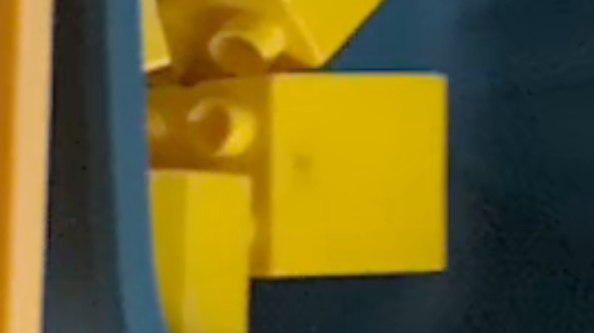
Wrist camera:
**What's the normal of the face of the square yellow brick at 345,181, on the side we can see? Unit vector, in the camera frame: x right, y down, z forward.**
[0.80, -0.01, -0.60]

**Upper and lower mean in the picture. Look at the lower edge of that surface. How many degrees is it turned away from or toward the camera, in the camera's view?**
Toward by 1°.

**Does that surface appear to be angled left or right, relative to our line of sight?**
Right.

